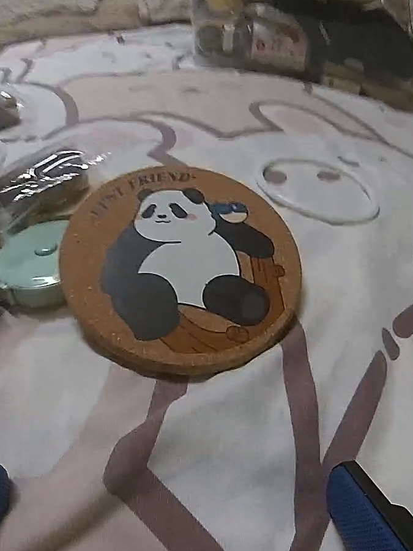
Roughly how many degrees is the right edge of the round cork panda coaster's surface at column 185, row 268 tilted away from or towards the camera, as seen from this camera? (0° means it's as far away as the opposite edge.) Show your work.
Normal (right, down, forward): [0.17, -0.52, -0.84]
Result: Away by 8 deg

